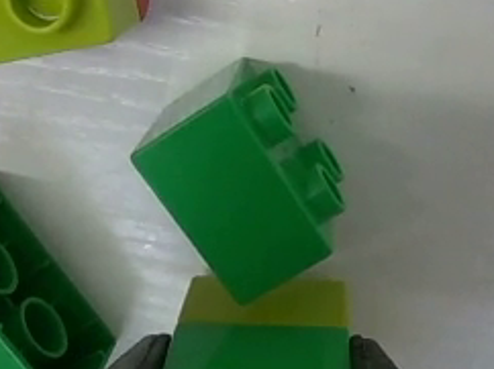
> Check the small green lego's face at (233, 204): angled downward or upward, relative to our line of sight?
Downward.
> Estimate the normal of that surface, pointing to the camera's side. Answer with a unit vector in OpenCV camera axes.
(-0.07, 0.31, -0.95)
